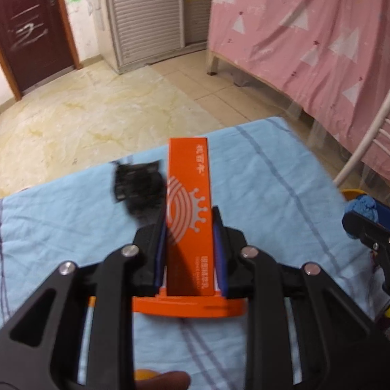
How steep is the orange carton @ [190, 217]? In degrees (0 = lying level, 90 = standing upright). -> 9°
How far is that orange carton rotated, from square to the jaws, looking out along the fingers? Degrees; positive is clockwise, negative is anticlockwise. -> -1
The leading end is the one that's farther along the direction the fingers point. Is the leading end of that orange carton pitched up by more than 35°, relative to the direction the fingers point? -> Yes
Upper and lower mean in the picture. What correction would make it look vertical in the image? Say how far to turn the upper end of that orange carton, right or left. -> Turn it 1° right
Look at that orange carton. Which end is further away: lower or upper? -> The upper end
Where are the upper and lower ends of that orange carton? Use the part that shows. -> [188, 137] and [191, 296]
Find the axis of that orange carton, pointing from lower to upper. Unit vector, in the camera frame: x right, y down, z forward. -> [-0.03, -0.94, 0.33]
